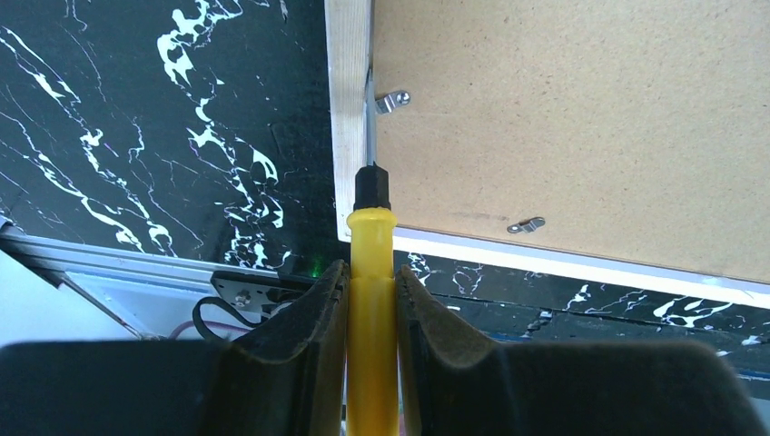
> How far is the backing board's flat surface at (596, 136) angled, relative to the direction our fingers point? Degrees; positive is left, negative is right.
10
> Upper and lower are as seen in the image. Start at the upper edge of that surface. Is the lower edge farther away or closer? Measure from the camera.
Farther away.
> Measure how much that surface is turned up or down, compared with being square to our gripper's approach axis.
Down by 2 degrees.
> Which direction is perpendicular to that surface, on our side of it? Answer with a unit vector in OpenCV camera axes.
x=-0.16, y=0.77, z=-0.61
